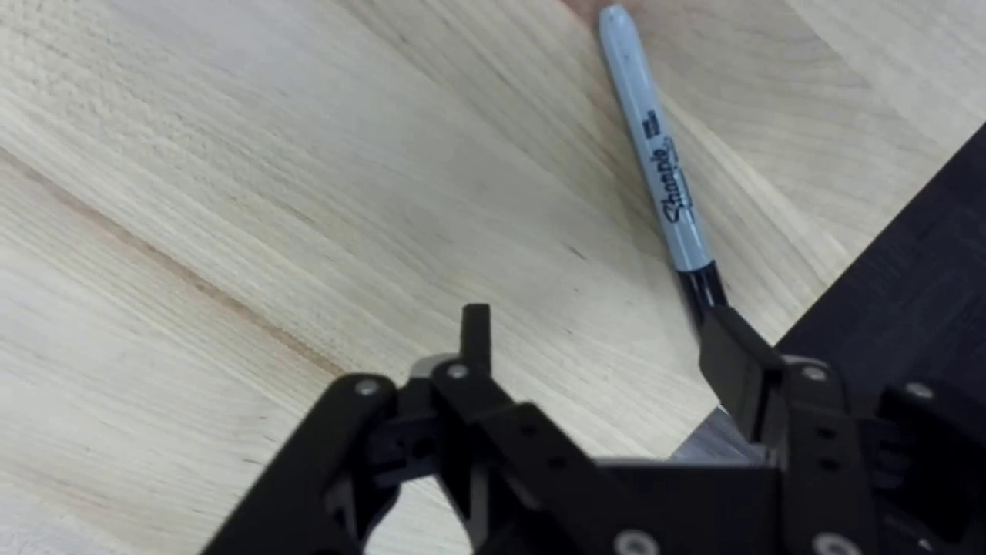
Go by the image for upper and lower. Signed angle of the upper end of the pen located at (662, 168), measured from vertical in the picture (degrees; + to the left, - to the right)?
19

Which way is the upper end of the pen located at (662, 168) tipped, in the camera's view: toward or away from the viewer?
Toward

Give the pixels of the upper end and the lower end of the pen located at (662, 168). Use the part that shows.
(607, 7) and (714, 322)

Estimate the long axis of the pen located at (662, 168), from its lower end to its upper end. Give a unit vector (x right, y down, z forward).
[-0.39, -0.89, -0.24]

